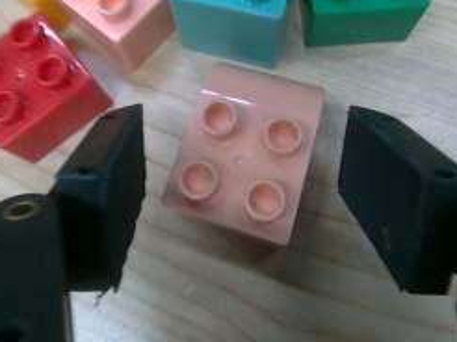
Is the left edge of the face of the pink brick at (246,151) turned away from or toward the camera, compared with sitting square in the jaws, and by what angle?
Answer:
away by 7 degrees
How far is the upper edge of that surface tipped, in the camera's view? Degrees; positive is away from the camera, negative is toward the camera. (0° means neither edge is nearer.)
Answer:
14
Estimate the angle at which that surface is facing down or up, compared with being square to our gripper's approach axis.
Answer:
up by 37 degrees
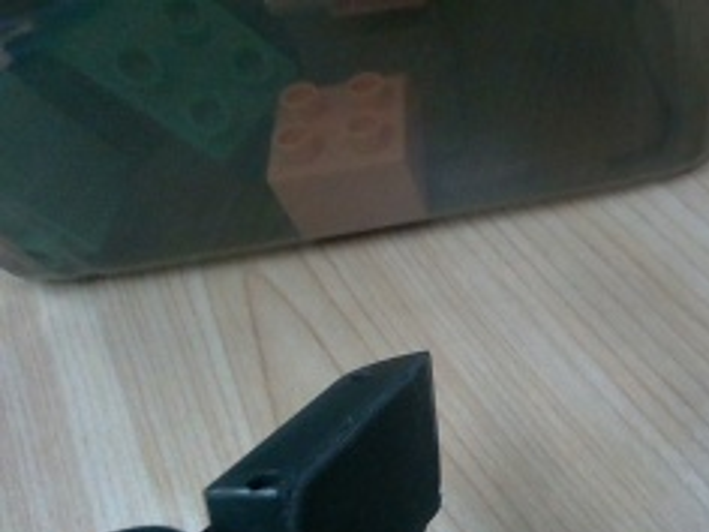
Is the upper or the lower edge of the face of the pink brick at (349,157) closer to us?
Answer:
upper
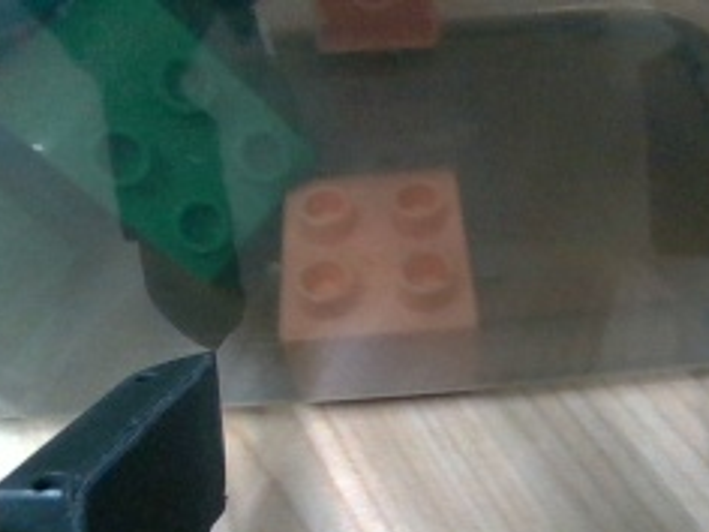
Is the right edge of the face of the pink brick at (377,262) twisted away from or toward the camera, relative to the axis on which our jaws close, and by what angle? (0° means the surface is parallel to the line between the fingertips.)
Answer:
away by 4 degrees
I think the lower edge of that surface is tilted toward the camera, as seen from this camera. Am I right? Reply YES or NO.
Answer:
NO
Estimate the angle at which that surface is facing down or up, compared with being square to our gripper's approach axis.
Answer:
down by 40 degrees
